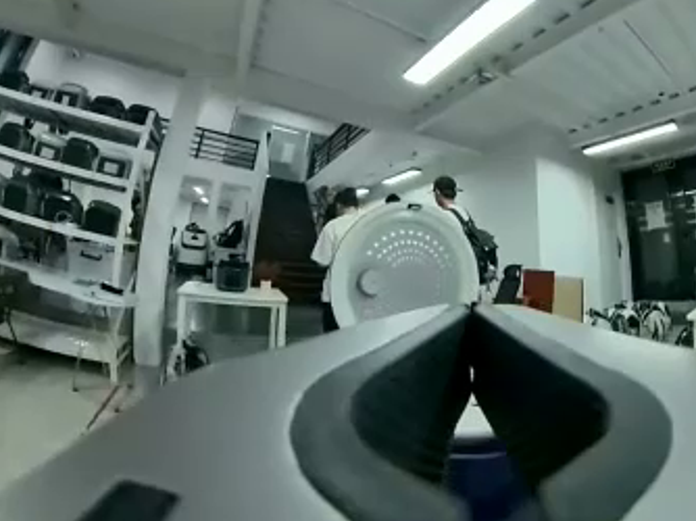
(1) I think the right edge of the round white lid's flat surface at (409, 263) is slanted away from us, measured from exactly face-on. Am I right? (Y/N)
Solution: Y
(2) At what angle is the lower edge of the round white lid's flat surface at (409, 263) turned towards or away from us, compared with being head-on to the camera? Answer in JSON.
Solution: {"direction": "away", "degrees": 1}
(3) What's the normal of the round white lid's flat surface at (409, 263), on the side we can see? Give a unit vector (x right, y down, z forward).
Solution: x=0.28, y=0.01, z=-0.96
